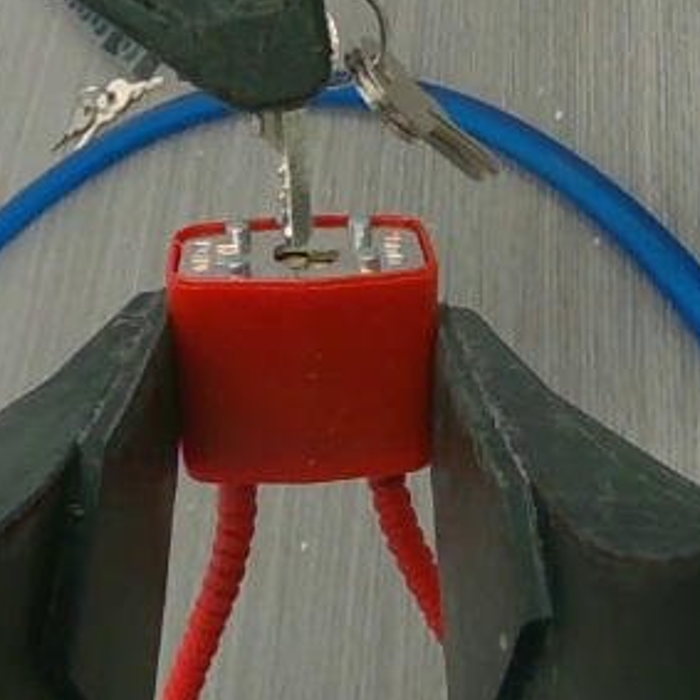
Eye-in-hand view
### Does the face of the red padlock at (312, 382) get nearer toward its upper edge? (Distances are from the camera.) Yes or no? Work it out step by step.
Normal (right, down, forward): [0.08, 0.46, -0.89]
Result: Yes

